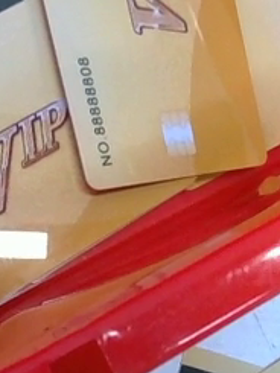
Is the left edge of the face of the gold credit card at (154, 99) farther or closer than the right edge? closer
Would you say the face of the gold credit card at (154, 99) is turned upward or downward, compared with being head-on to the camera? upward
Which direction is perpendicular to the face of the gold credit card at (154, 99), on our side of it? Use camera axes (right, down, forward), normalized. x=0.45, y=-0.23, z=-0.86
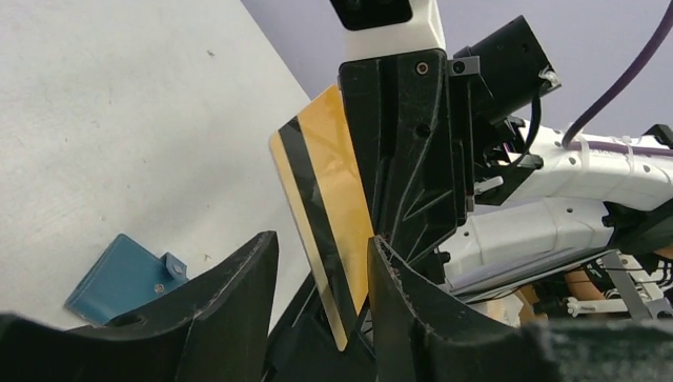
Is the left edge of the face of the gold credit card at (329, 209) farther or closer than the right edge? closer
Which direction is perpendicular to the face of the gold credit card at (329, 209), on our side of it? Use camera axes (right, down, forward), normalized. x=0.87, y=-0.03, z=-0.49
